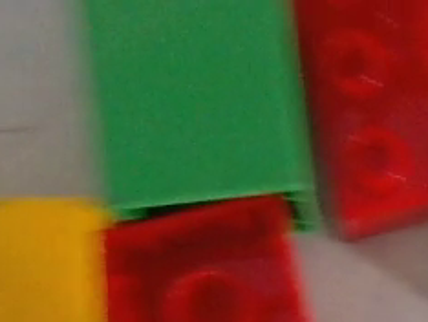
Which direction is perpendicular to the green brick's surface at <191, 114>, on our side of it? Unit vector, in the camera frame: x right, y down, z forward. x=-0.18, y=-0.32, z=-0.93
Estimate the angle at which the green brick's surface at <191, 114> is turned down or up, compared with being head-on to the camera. Up by 22°
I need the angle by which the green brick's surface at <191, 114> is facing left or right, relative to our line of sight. Left by 13°
